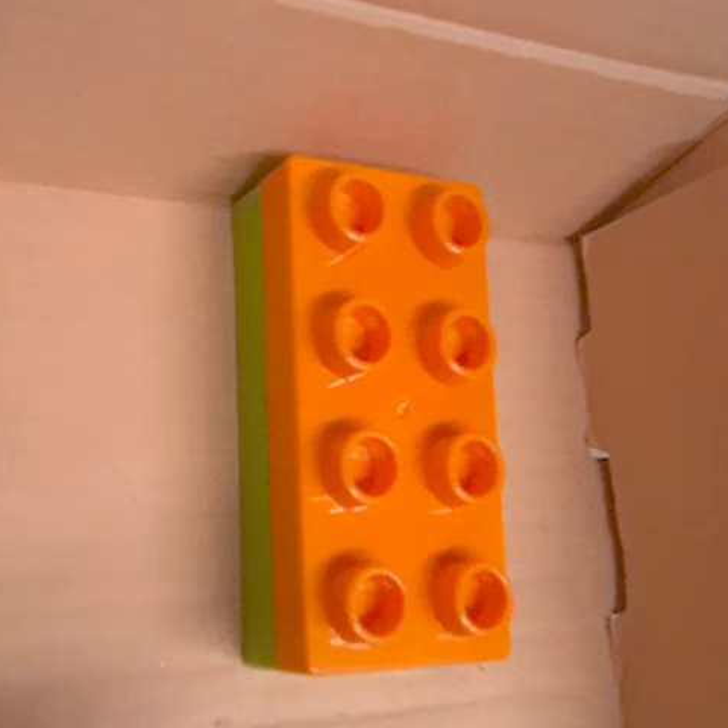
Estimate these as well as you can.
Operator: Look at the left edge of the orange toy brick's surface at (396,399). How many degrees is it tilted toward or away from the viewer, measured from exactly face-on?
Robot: toward by 30°
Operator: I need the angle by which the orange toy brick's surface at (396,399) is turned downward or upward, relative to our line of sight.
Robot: up by 14°
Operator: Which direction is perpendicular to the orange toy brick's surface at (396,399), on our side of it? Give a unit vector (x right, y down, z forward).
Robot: (0.46, -0.24, -0.85)
